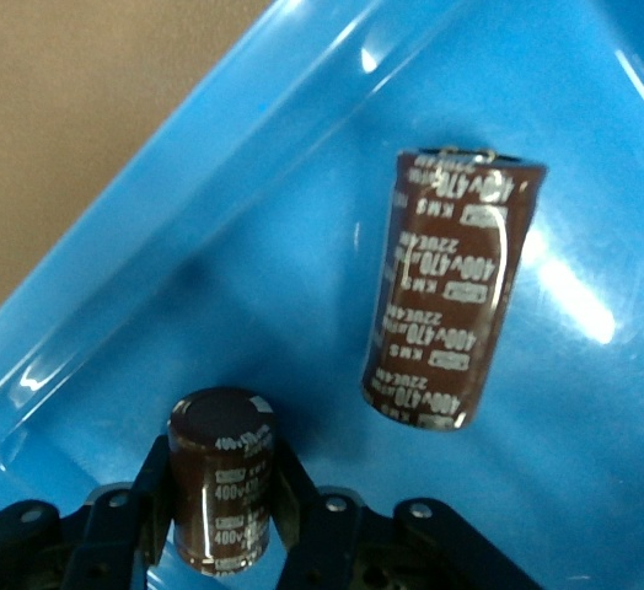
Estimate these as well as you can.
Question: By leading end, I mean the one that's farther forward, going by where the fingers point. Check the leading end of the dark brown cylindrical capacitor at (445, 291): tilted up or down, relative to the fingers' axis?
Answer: down

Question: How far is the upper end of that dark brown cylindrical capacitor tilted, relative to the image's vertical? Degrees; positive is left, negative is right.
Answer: -10

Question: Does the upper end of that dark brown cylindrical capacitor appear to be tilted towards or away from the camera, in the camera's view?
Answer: towards

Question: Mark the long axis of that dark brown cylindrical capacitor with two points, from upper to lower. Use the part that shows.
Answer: (470, 150) and (420, 427)

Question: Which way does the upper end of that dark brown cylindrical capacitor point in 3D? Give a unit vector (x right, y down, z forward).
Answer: (0.07, -0.93, -0.37)

